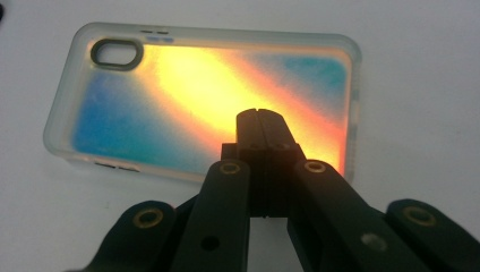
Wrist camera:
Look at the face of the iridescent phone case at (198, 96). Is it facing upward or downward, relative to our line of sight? Up
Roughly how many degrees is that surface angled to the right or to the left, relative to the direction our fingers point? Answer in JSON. {"direction": "left", "degrees": 12}
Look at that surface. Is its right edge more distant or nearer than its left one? Nearer
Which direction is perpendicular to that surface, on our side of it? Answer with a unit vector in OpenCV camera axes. (-0.17, -0.25, -0.95)
